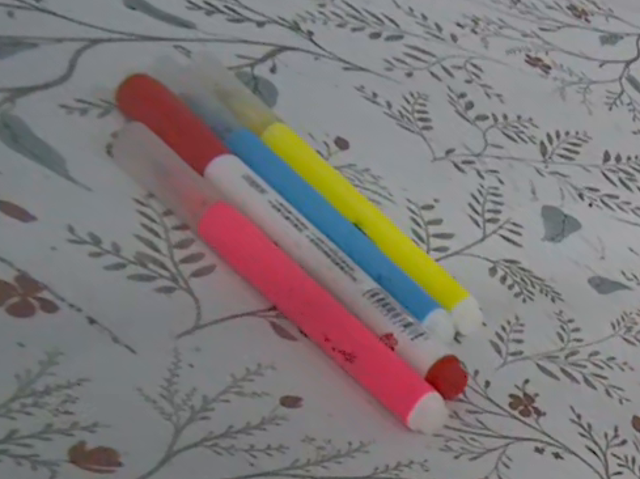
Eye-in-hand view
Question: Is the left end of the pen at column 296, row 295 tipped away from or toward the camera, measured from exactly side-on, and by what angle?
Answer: Away from the camera by 37 deg

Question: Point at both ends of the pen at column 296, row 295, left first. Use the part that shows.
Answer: column 117, row 131 and column 440, row 427

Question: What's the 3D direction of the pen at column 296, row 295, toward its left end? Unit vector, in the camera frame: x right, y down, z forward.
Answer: (-0.58, -0.54, 0.61)

